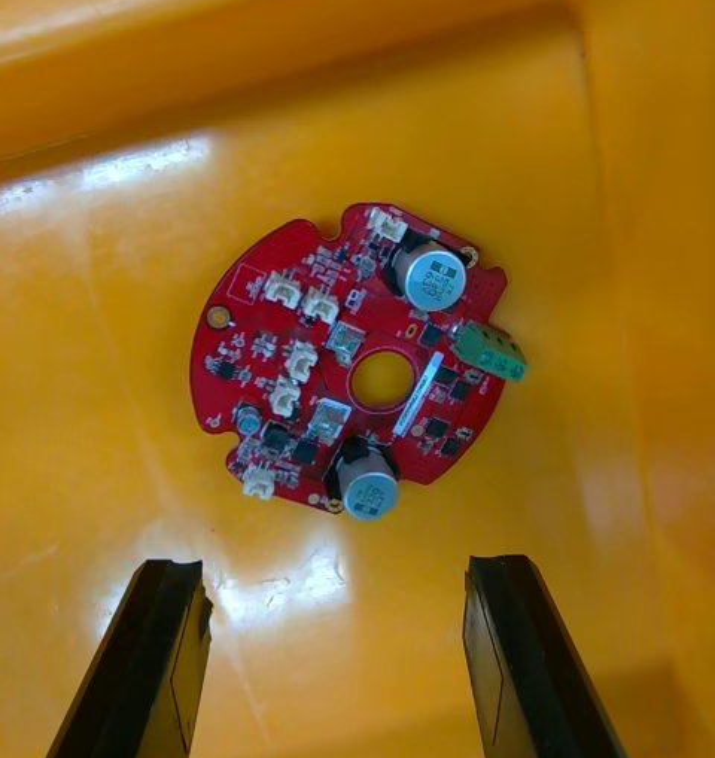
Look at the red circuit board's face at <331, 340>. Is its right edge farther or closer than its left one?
Farther.
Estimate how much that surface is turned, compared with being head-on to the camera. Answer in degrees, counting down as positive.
21
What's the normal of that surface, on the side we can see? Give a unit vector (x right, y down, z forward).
[0.19, 0.42, -0.89]
